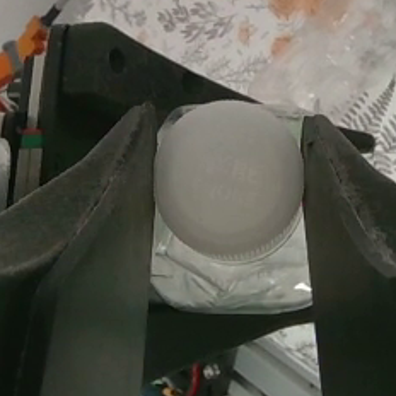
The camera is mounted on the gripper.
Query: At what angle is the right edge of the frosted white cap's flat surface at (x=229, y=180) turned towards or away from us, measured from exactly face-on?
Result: Away by 2°
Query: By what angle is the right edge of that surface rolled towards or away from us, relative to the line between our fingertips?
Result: Away by 3°
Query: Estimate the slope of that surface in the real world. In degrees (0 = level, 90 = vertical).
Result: 50°
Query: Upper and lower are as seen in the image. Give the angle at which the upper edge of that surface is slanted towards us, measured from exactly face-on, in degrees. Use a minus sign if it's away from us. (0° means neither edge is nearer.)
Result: -2
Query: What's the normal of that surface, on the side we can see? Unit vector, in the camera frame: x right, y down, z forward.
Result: x=0.00, y=-0.01, z=-1.00
